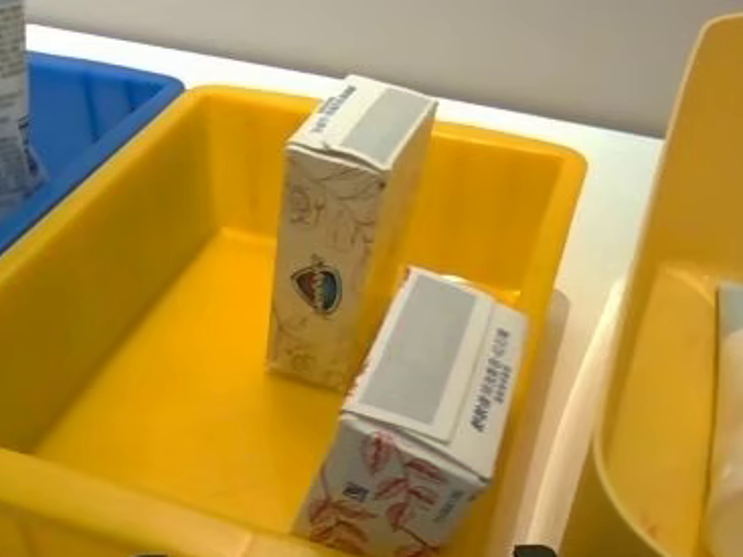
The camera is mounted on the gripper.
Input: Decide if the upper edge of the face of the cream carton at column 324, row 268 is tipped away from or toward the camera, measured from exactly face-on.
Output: Toward the camera.
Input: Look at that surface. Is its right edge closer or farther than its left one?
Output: Closer.
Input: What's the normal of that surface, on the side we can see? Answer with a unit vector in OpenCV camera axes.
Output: x=-0.27, y=0.56, z=-0.78
